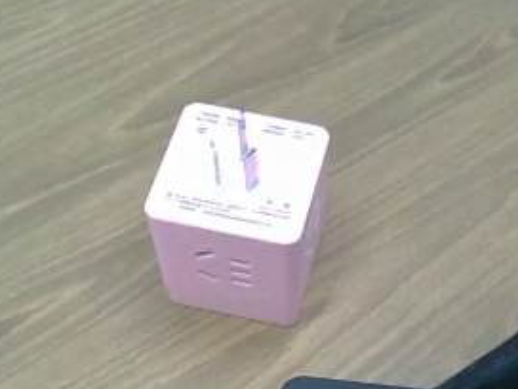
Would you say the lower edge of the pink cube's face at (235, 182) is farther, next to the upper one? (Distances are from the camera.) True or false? false
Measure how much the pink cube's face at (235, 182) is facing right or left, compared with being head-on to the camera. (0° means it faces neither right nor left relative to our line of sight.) 4° left
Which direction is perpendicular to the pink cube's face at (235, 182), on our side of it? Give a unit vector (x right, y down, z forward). x=-0.03, y=-0.65, z=-0.76
